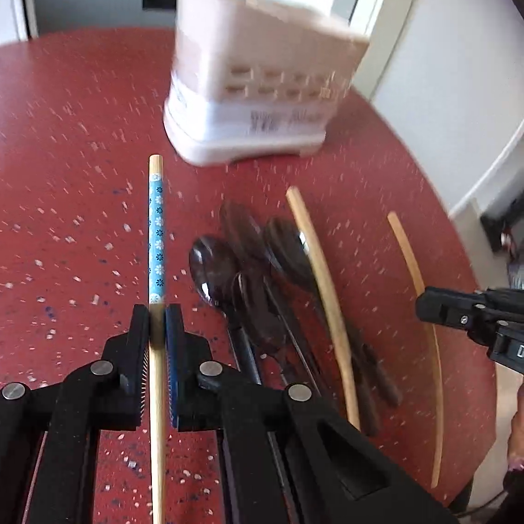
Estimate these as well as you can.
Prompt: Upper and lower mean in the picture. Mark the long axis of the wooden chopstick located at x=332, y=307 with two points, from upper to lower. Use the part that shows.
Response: x=290, y=187 and x=354, y=430

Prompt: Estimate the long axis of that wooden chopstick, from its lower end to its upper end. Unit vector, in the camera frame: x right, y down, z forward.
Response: x=-0.28, y=-0.92, z=0.28

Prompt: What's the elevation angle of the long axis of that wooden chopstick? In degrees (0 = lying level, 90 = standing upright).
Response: 5 degrees

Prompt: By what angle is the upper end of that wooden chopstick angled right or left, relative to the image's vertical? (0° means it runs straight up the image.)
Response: left by 15 degrees

